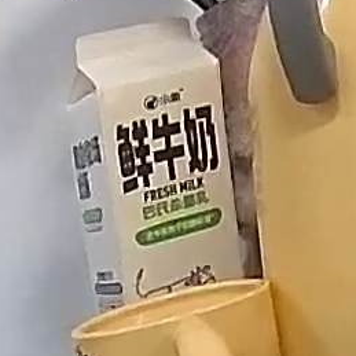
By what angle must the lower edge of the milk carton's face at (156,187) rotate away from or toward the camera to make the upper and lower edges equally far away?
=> Turn it 4 degrees away from the camera
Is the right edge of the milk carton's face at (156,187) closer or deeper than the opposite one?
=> Deeper
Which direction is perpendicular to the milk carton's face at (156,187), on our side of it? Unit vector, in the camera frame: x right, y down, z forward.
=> [0.31, -0.08, -0.95]
